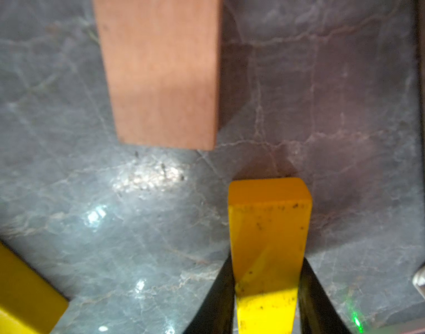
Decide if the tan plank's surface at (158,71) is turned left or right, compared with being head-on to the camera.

left

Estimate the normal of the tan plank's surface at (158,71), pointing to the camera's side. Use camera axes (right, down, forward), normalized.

[-0.11, 0.44, -0.89]

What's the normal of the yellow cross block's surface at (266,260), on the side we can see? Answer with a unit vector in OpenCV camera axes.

[-0.14, 0.43, -0.89]

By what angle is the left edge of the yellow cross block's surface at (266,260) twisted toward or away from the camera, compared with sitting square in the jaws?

toward by 6°

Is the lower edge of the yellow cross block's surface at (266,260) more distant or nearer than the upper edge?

more distant

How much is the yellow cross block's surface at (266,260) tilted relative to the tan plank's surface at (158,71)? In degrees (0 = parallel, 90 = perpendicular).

2°

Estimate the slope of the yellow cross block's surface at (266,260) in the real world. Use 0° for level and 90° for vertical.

2°

